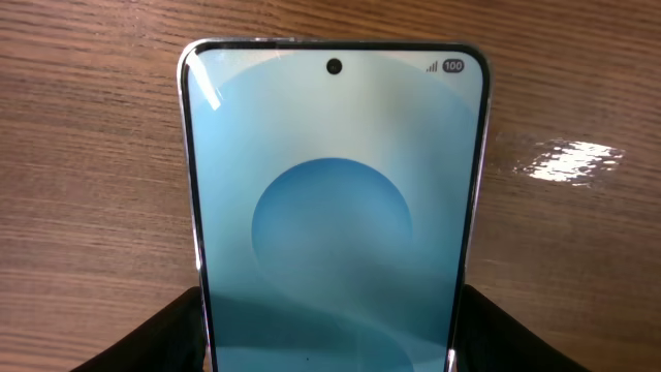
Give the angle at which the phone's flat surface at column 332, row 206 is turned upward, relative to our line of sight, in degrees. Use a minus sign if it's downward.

-20

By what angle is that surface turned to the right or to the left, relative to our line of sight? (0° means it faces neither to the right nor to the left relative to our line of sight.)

Right by 1°.

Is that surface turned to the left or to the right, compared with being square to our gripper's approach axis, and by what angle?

Right by 1°.

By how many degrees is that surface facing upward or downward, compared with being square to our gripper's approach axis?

Up by 10°.

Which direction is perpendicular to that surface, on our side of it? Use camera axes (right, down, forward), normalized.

[0.01, 0.28, -0.96]

